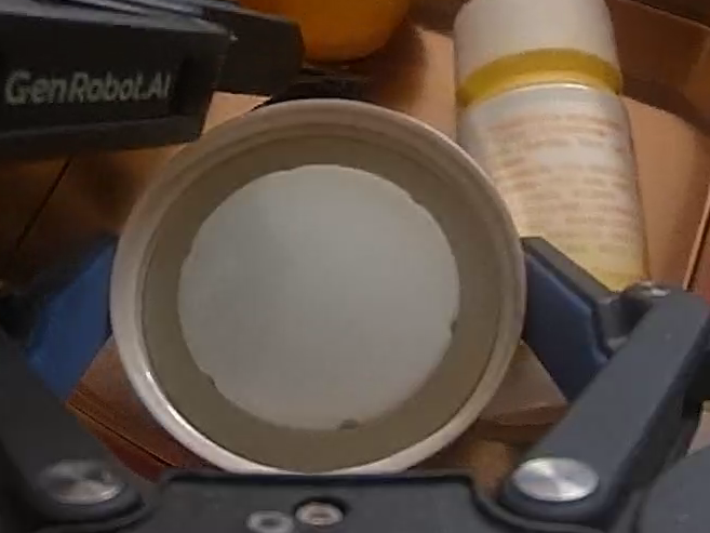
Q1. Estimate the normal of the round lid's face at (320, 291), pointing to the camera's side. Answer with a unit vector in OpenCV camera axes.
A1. (-0.06, -0.13, -0.99)

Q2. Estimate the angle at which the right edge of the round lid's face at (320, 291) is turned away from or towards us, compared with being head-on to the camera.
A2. 6 degrees towards us

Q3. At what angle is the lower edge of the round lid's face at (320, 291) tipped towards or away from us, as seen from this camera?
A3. 6 degrees towards us

